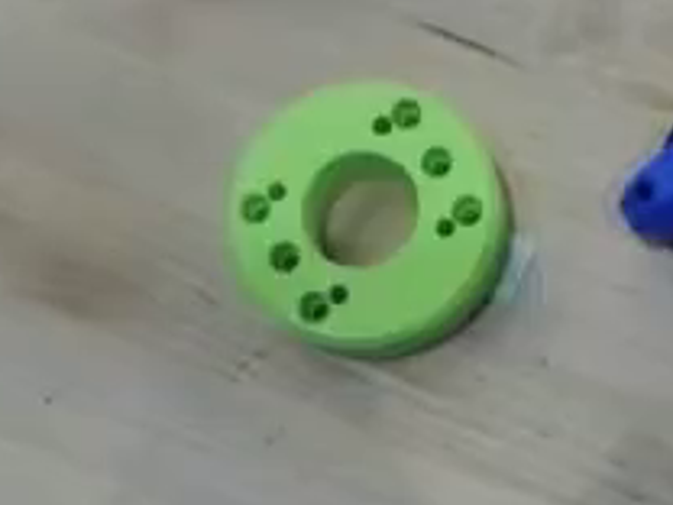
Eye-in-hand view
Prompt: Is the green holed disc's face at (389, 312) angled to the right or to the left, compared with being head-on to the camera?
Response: to the left

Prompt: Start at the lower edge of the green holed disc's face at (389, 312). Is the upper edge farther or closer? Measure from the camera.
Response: farther

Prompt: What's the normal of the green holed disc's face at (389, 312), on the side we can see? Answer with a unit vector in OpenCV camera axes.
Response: [-0.28, -0.31, -0.91]

